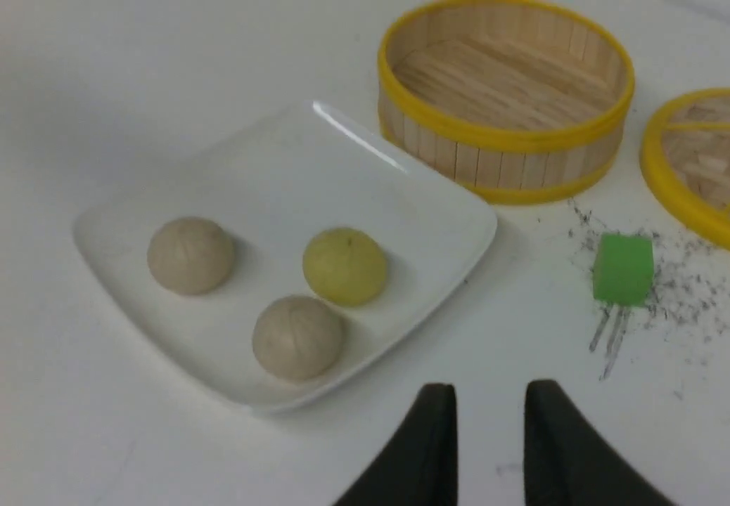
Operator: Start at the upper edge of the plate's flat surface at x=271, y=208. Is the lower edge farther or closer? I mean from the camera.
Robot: Closer.
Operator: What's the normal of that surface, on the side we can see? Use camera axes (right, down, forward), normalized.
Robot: (-0.06, -0.68, -0.73)
